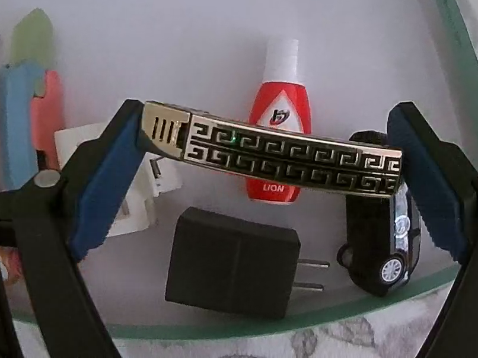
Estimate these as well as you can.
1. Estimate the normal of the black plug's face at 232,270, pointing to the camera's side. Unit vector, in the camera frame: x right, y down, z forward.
[-0.07, 0.06, -1.00]
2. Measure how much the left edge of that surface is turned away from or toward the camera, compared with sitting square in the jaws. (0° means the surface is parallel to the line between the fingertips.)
Away from the camera by 1°
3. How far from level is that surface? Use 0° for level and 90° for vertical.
2°
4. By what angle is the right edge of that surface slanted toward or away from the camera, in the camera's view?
Toward the camera by 6°
